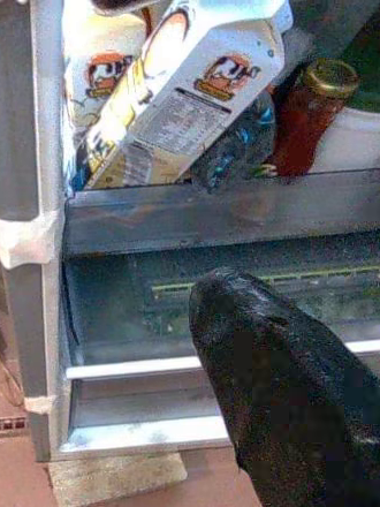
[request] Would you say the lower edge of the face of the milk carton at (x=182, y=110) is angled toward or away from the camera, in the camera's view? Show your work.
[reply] Normal (right, down, forward): [0.15, 0.80, -0.59]
Result: away from the camera
